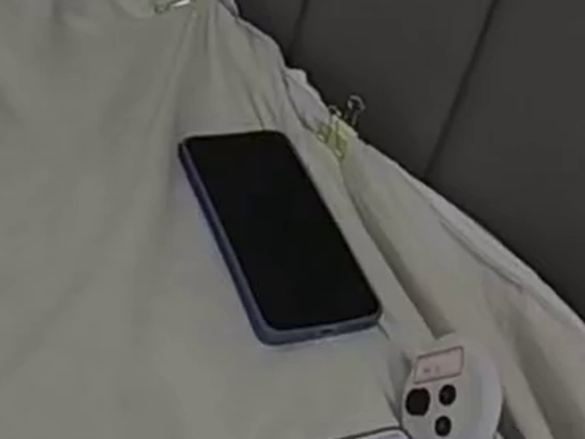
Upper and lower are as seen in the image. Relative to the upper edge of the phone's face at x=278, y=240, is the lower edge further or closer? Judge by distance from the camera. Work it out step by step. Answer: Normal (right, down, forward): (0.33, -0.70, -0.63)
Result: closer
